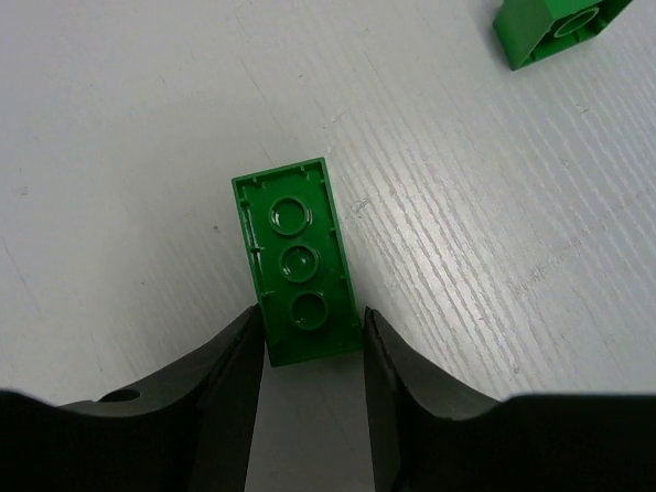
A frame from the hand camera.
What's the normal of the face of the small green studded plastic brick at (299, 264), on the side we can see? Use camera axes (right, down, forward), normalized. (-0.02, -0.06, -1.00)
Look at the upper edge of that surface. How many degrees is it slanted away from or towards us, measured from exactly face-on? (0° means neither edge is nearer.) 1 deg away
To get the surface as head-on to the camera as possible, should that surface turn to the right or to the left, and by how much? Turn it 5 deg right
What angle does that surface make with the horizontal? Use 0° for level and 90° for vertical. 2 deg
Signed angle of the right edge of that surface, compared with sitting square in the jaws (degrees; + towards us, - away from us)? 1
